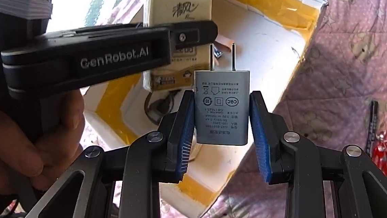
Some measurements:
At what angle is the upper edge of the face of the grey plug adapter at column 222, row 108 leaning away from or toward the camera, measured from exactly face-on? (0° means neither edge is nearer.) Toward the camera by 13°
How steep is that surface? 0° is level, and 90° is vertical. 20°
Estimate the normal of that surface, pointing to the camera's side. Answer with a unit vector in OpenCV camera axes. x=-0.19, y=0.23, z=-0.96
